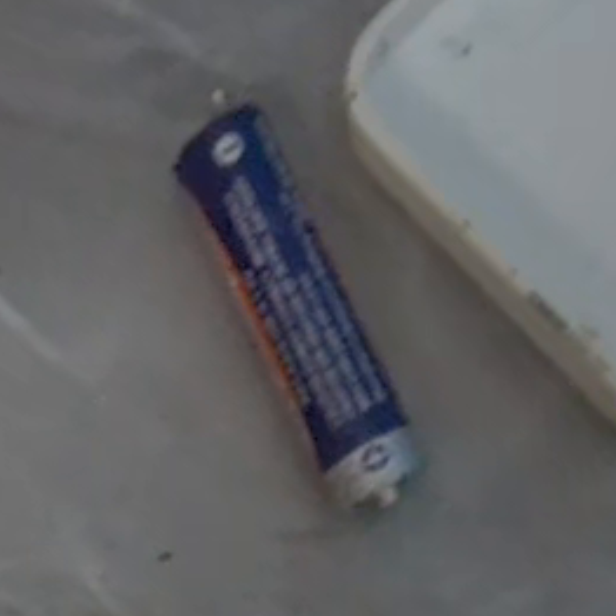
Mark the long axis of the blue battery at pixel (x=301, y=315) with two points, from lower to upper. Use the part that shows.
(x=393, y=501) and (x=207, y=124)
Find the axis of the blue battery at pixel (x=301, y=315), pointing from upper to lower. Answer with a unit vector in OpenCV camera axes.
(0.48, 0.84, -0.25)
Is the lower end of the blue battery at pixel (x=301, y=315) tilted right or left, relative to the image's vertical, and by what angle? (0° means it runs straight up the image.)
26 deg right
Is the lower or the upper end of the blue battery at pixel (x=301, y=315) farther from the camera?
upper
